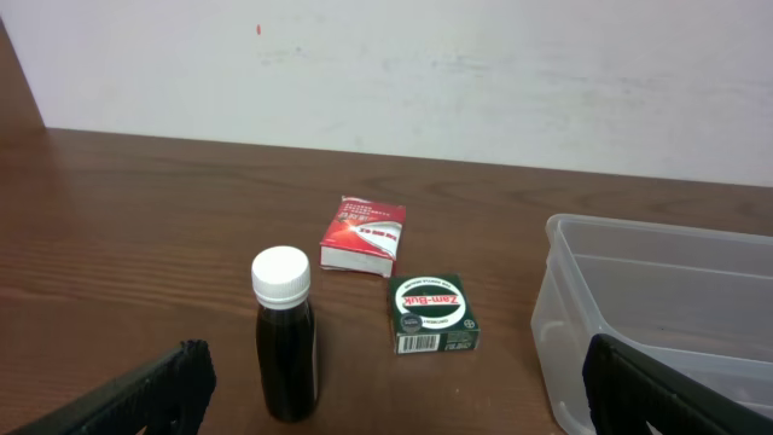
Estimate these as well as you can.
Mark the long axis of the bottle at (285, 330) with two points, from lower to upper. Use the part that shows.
(291, 422) and (279, 246)

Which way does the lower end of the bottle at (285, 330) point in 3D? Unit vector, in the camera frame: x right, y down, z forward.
[-0.06, 0.91, 0.42]

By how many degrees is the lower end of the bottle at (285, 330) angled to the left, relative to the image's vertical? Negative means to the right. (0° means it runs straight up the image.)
-4

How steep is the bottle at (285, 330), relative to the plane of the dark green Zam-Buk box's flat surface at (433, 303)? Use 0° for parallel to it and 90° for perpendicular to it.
80 degrees

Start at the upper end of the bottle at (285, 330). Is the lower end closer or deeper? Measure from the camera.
deeper

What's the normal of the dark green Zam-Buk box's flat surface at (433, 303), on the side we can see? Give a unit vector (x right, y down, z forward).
[0.06, -0.82, -0.57]

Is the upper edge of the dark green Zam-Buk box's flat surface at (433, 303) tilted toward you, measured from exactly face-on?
no

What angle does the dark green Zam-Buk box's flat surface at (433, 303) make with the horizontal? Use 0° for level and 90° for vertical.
3 degrees

